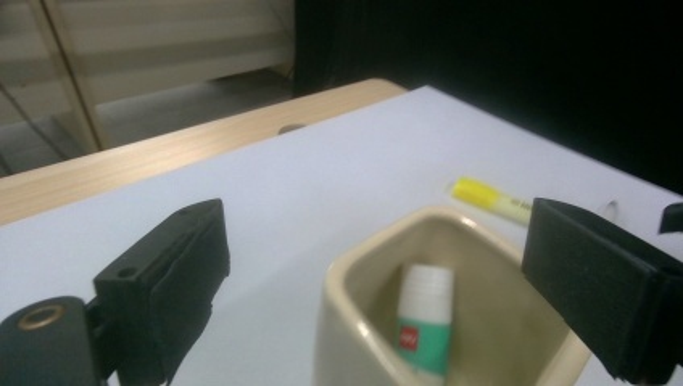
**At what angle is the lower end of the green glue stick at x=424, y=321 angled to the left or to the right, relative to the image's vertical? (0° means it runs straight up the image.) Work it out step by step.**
Ends: lower x=425, y=383; upper x=424, y=265
Result: 1 degree to the right

